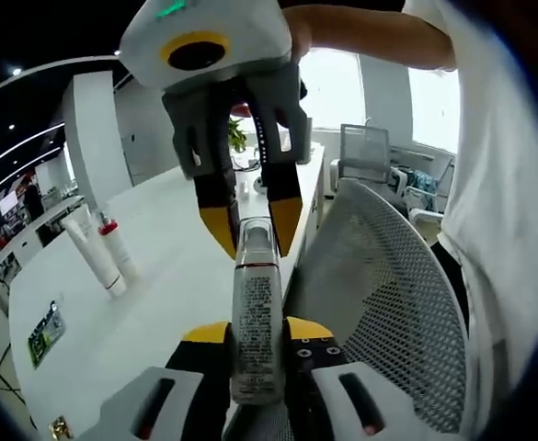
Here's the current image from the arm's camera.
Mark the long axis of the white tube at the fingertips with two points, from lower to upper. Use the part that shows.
[259, 404] and [255, 218]
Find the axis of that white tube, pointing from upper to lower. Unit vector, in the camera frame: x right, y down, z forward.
x=0.07, y=0.72, z=-0.69
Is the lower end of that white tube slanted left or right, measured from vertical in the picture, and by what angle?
right by 1°
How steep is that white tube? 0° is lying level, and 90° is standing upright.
18°
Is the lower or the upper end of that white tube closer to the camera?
the lower end
